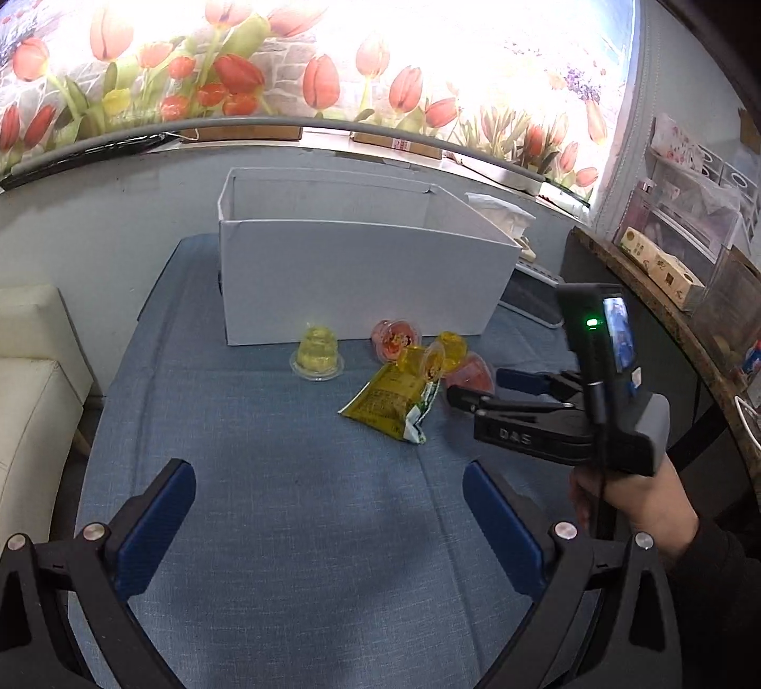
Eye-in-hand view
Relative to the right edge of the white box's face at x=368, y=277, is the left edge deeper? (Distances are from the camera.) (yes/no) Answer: No
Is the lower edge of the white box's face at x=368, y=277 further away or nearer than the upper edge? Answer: Further away
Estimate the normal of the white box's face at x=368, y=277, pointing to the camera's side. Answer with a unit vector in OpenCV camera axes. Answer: (0.32, 0.68, -0.66)
